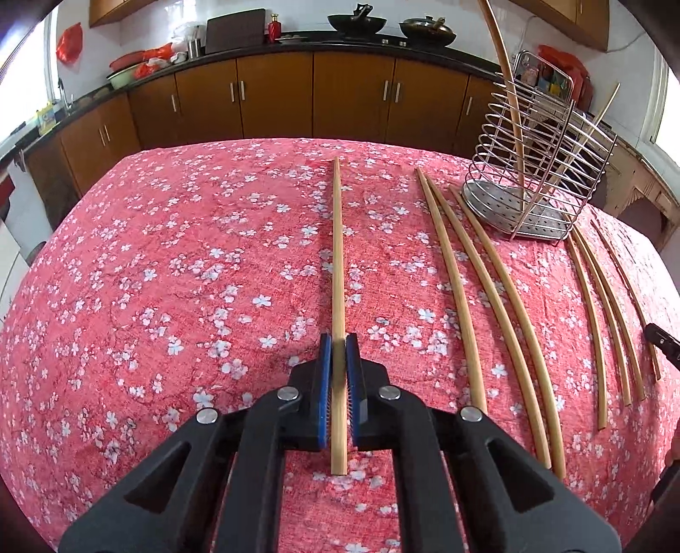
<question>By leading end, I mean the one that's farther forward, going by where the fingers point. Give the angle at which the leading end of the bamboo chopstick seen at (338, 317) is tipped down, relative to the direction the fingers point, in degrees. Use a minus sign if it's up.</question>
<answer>-35</answer>
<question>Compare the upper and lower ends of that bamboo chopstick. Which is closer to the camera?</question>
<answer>lower</answer>
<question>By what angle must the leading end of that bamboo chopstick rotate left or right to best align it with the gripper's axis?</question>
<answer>0°</answer>
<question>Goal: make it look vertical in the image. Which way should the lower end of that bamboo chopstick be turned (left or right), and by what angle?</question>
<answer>0°</answer>
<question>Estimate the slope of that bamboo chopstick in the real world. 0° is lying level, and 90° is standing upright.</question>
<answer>0°</answer>
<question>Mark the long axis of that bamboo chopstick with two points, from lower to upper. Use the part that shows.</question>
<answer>(339, 475) and (337, 157)</answer>
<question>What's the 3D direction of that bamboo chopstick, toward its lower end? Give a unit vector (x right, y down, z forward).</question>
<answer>x=0.01, y=0.77, z=-0.64</answer>
